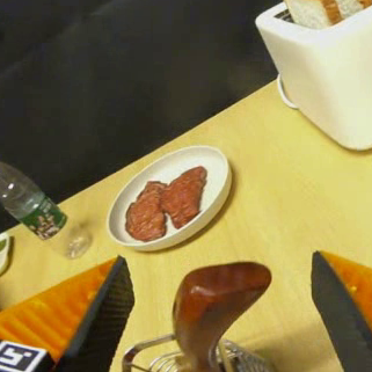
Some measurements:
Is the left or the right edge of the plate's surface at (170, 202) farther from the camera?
The left edge
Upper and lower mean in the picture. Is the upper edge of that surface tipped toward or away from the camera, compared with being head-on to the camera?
Away from the camera
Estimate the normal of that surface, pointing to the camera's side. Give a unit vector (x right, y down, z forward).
[-0.55, -0.65, -0.52]
